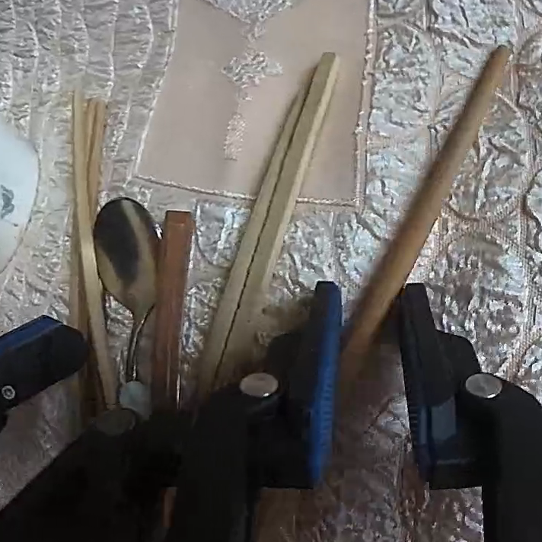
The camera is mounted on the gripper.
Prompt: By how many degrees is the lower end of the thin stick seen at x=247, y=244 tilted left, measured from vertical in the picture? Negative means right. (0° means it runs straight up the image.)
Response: 18

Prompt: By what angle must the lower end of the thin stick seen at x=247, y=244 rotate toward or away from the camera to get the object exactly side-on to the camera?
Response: turn it away from the camera by 5 deg

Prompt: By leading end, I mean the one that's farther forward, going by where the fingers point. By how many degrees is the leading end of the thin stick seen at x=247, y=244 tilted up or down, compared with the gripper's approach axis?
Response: up by 57 deg

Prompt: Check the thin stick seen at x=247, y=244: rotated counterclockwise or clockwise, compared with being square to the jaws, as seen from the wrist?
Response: clockwise

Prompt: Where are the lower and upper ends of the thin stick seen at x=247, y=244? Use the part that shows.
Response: x=200, y=400 and x=302, y=90

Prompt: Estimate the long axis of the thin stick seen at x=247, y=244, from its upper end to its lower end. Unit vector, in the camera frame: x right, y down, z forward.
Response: x=-0.31, y=0.95, z=-0.04

